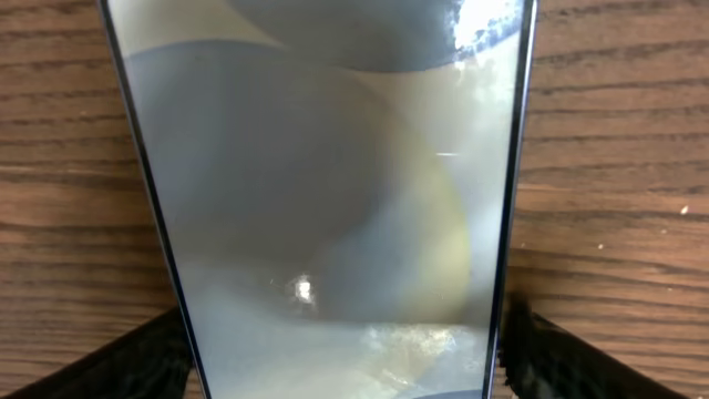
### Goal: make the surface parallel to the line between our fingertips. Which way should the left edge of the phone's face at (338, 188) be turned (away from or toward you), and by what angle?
Turn it 1° toward me

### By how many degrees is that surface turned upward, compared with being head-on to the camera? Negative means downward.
-19

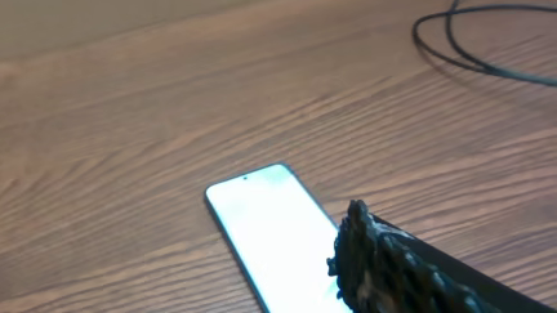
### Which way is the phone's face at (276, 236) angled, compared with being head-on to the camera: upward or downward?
Up

